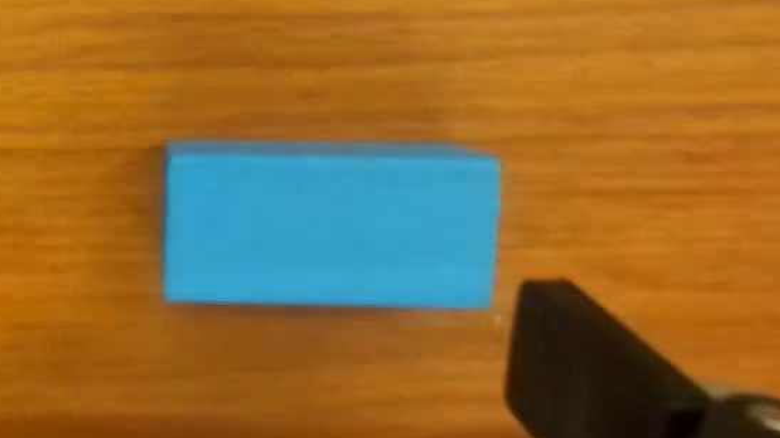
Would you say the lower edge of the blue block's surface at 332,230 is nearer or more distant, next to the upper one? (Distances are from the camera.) More distant
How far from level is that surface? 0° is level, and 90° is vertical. 3 degrees
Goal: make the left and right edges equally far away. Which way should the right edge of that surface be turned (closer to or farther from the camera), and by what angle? Turn it closer to the camera by 7 degrees
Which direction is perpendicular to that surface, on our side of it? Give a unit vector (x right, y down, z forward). [0.17, 0.23, -0.96]
